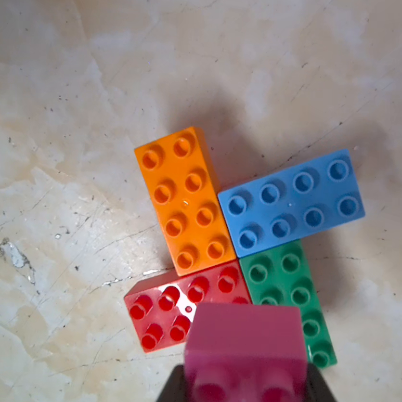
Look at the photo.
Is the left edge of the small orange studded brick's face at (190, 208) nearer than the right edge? no
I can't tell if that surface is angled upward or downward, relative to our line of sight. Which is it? downward
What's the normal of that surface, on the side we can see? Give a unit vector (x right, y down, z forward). x=-0.21, y=0.14, z=-0.97
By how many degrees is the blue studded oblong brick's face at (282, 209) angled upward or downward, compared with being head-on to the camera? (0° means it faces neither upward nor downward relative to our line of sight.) 8° downward
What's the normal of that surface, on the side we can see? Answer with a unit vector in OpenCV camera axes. x=-0.20, y=0.12, z=-0.97
